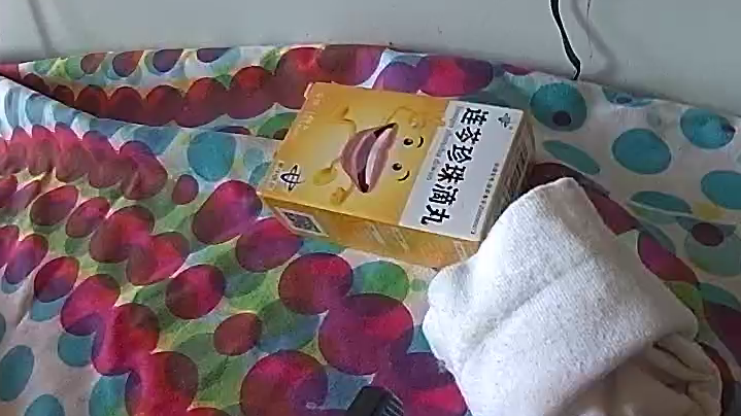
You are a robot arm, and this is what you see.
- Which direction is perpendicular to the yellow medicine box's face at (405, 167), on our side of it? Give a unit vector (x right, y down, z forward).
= (-0.33, -0.49, -0.81)
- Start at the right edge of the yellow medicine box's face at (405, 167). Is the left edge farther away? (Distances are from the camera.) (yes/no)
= yes
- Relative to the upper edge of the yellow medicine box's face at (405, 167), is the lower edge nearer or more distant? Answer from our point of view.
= nearer
